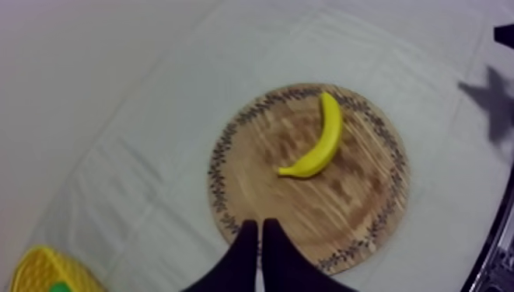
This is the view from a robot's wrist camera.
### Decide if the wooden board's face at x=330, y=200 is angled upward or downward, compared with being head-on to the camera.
Up.

